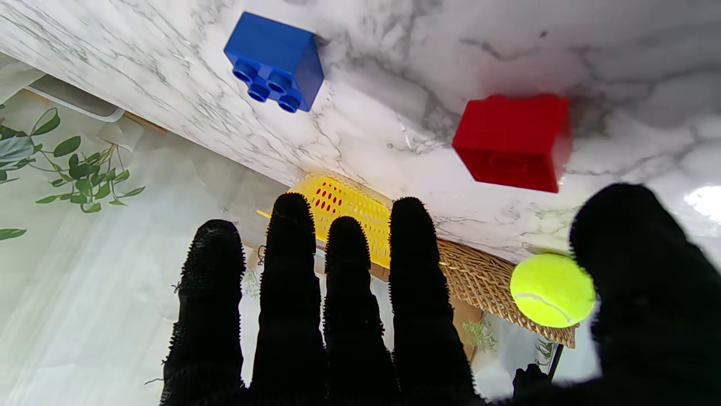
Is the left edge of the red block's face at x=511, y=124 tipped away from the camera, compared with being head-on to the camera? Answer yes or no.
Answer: Yes.
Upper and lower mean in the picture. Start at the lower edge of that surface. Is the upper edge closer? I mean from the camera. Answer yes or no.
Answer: No.
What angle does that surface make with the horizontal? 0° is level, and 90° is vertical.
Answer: 88°.
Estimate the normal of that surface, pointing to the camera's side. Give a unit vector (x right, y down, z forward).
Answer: x=-0.50, y=-0.38, z=-0.78
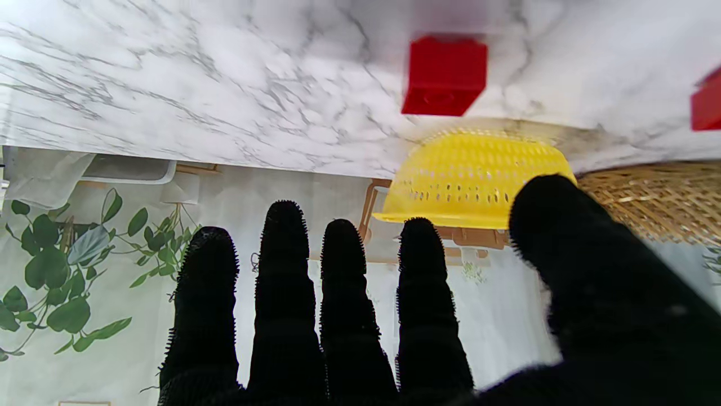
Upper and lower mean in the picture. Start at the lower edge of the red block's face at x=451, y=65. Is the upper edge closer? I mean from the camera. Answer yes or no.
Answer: No.
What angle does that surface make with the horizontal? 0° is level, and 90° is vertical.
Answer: 83°.
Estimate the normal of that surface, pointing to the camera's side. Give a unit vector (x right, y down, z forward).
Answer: x=0.04, y=-0.21, z=-0.98
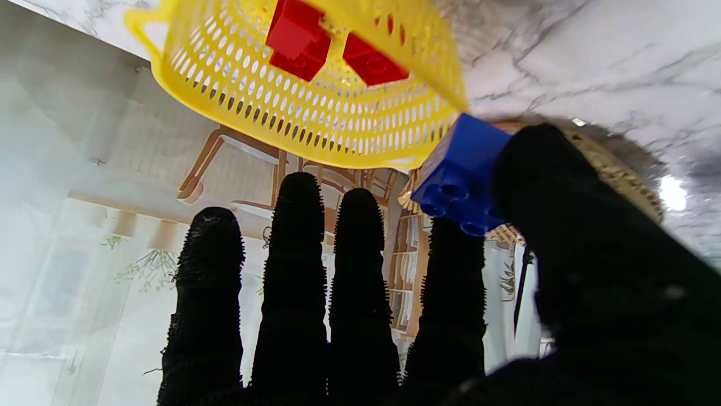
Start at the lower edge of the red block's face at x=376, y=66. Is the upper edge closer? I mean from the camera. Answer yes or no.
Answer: Yes.
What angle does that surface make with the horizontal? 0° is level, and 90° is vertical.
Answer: 5°.
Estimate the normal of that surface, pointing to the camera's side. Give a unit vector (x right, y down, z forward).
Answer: x=-0.16, y=0.96, z=-0.25
